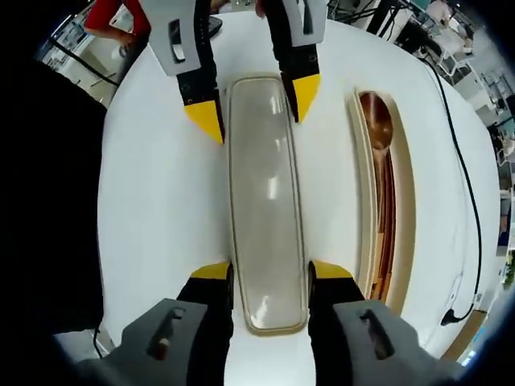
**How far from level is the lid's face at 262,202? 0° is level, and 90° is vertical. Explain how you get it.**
Normal (right, down, forward): x=-0.03, y=-0.09, z=-1.00
Up: x=-0.05, y=-0.12, z=-0.99
Result: 2°

